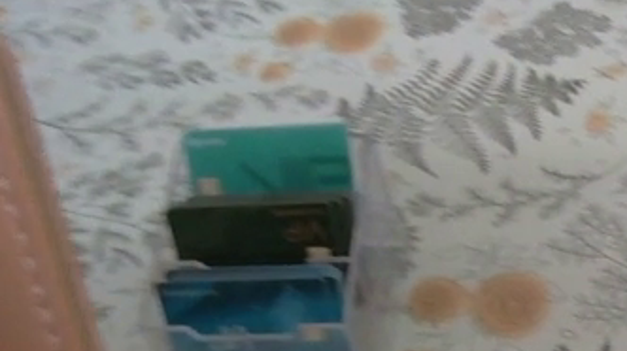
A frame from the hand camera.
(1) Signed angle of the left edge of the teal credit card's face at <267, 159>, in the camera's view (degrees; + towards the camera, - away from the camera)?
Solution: -29
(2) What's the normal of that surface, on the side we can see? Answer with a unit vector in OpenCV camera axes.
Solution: x=-0.44, y=0.03, z=-0.90
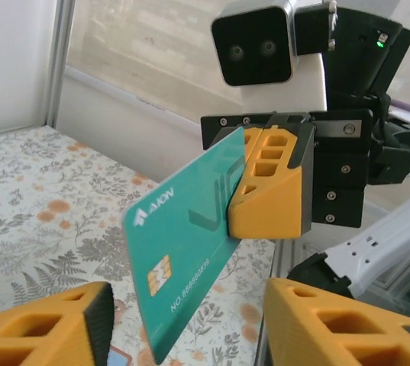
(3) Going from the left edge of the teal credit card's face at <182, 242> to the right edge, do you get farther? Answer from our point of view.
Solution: yes
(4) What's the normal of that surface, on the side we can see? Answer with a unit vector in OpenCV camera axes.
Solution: x=0.90, y=0.05, z=-0.43
